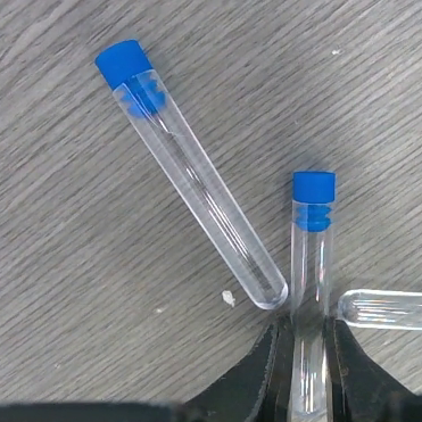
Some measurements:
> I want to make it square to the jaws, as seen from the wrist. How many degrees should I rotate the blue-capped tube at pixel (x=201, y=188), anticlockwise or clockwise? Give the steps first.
Ends: upper (x=111, y=46); lower (x=276, y=307)
Axis, lower to upper (right, down, forward): (-0.52, -0.84, -0.13)
Fingers: (0.15, -0.67, 0.72)
Result: Turn it 31 degrees clockwise
